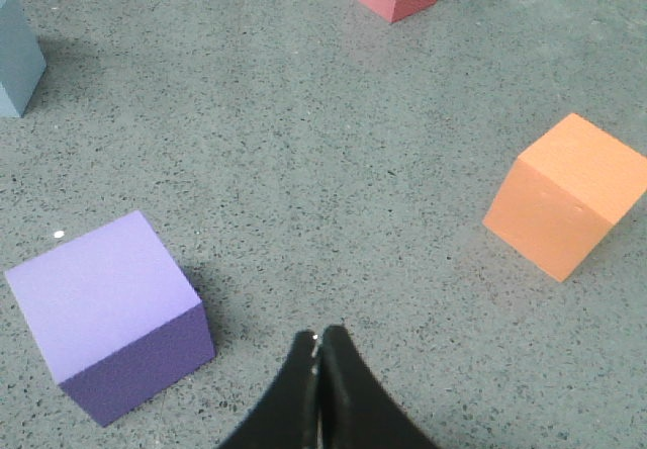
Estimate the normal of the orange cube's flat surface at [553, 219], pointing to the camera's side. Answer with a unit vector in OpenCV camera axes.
(-0.74, 0.50, -0.45)
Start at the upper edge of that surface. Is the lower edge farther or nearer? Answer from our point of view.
Farther.
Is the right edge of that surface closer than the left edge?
Yes.
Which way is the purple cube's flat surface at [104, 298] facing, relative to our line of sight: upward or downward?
Up.
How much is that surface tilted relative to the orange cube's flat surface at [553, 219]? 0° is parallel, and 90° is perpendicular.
90°.
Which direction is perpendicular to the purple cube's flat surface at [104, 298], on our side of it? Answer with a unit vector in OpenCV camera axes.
(0.10, -0.59, -0.80)
